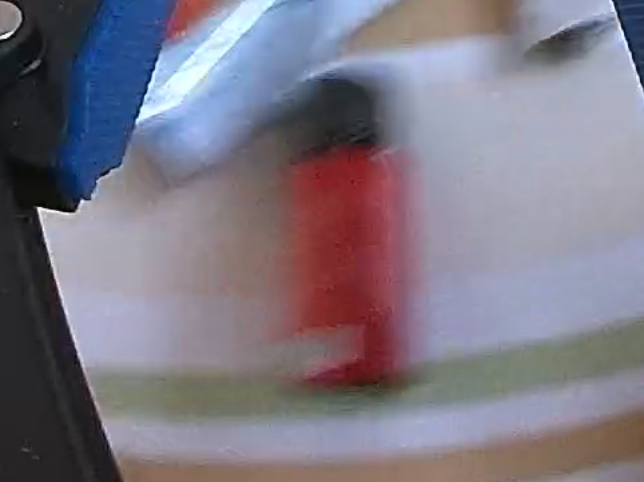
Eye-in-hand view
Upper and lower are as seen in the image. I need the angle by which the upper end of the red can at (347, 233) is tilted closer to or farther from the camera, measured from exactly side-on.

13 degrees farther

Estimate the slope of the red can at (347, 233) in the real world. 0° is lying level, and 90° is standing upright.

2 degrees

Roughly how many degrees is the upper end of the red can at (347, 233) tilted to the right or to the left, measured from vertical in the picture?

2 degrees left

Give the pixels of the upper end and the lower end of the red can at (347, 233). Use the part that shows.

(343, 75) and (353, 387)

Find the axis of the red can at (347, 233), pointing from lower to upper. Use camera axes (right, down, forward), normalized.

[-0.01, -0.98, 0.21]

